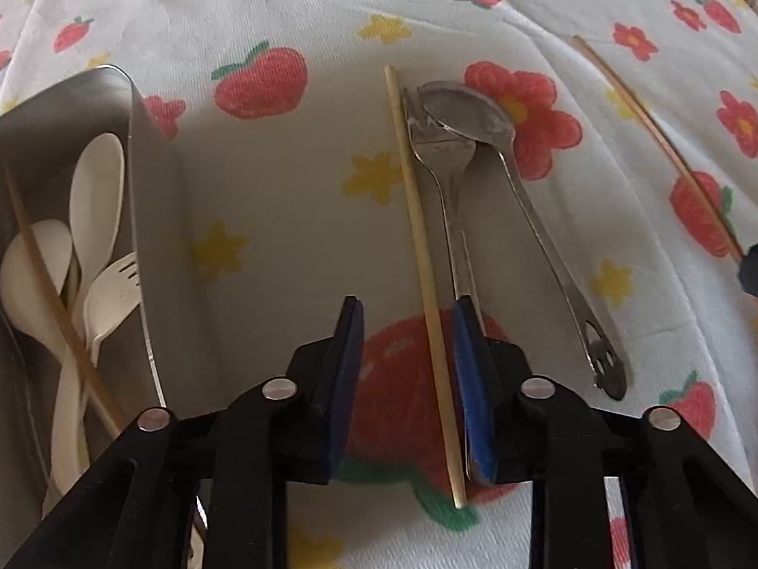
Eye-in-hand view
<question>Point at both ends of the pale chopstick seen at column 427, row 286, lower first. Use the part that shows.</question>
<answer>column 461, row 506 and column 390, row 65</answer>
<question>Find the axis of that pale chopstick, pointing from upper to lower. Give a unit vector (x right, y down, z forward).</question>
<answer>[0.12, 0.96, -0.25]</answer>
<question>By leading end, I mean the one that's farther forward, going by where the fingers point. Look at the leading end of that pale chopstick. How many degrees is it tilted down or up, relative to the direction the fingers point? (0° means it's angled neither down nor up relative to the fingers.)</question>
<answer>50 deg up</answer>
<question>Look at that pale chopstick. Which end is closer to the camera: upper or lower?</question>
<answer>lower</answer>
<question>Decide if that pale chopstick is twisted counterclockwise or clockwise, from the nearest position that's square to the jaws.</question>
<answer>counterclockwise</answer>
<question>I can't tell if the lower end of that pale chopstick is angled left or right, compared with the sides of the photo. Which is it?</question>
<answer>right</answer>
